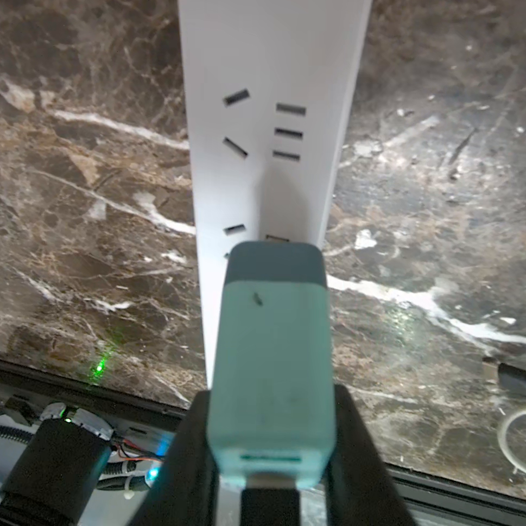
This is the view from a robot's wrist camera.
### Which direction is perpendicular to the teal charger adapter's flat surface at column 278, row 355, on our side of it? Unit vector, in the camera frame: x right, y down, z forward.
(0.00, -0.56, -0.83)

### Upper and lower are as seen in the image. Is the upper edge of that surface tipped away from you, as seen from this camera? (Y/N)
Y

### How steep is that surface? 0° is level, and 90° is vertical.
81°

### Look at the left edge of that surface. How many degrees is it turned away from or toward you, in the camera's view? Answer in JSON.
{"direction": "toward", "degrees": 2}

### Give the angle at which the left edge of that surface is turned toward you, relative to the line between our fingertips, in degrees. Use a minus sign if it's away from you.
1

